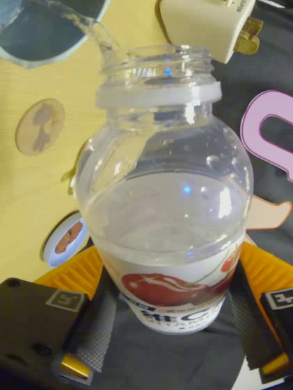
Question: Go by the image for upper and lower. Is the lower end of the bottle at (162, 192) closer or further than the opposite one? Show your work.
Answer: Ends: lower (179, 334); upper (152, 46)
Axis, upper to lower (right, down, forward): (0.08, 0.96, 0.26)
Result: further

